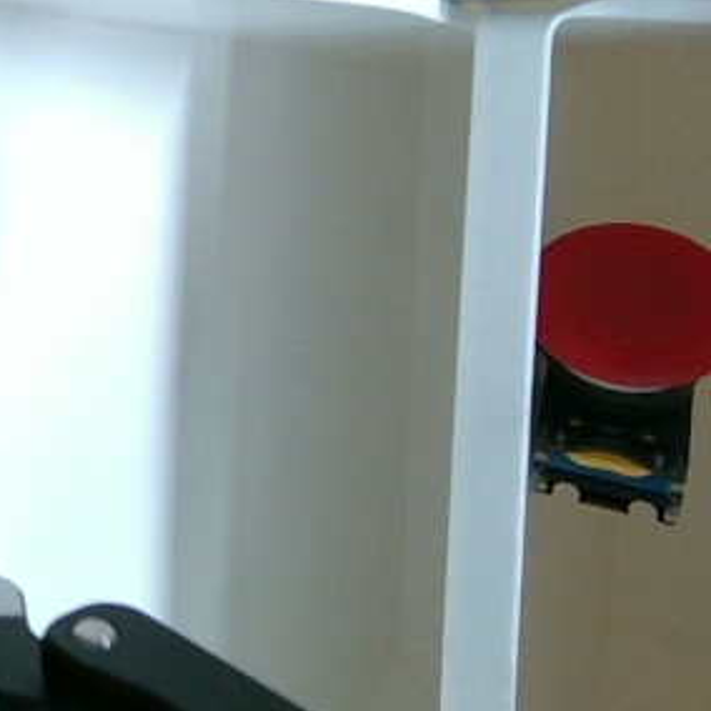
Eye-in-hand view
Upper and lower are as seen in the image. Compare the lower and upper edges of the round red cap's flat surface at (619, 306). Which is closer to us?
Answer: lower
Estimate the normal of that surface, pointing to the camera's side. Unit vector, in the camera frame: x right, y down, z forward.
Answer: (-0.10, -0.21, -0.97)
